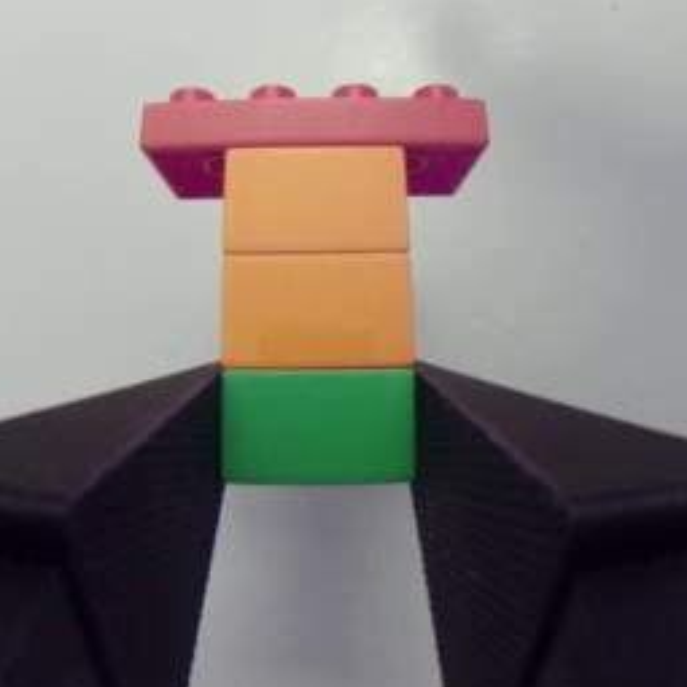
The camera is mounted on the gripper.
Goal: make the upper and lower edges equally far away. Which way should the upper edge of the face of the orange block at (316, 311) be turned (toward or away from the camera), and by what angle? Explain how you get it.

Normal (right, down, forward): (0.03, -0.09, -1.00)
Result: Turn it 8 degrees toward the camera

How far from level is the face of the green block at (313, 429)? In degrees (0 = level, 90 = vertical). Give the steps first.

Normal (right, down, forward): (0.02, -0.07, -1.00)
Up: (-0.07, -0.15, -0.99)
Result: 7 degrees

